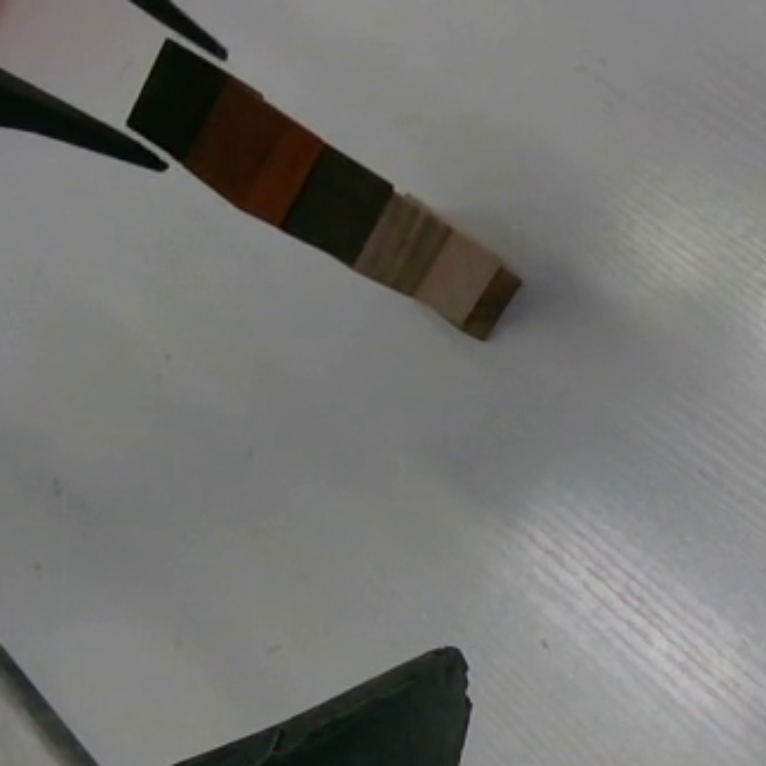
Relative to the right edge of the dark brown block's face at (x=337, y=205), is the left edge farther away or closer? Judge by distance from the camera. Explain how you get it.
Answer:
Normal (right, down, forward): (0.58, 0.48, -0.66)
Result: closer
